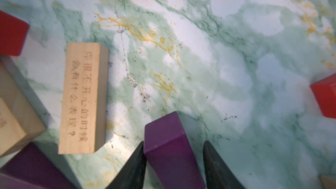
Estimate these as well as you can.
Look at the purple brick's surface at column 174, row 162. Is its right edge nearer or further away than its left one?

further away

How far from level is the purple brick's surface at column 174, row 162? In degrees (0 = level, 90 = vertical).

19 degrees

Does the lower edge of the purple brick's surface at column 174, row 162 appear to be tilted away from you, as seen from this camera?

yes

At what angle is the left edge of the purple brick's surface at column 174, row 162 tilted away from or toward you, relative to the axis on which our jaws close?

toward me by 10 degrees

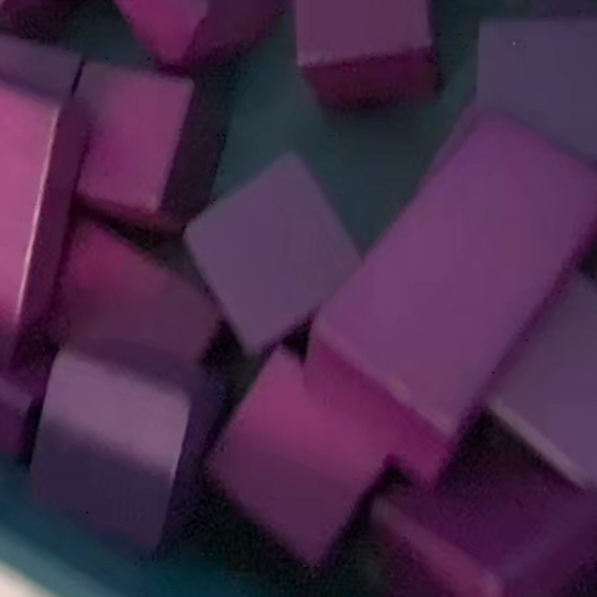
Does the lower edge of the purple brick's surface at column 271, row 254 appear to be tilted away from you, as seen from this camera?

no

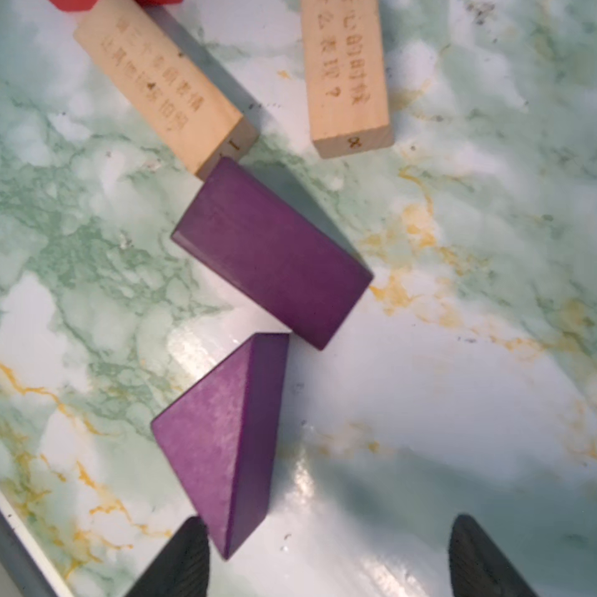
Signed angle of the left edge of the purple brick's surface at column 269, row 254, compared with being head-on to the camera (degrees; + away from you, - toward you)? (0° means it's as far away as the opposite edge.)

0

